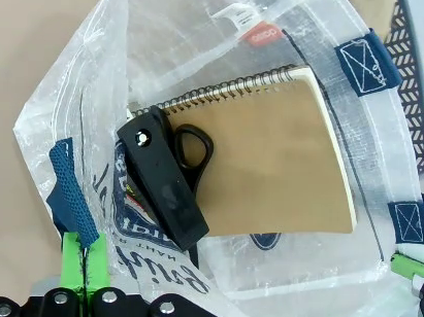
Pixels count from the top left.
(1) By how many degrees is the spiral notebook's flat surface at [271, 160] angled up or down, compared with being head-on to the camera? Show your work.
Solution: Normal (right, down, forward): x=-0.48, y=0.52, z=-0.71
Result: 34 degrees down
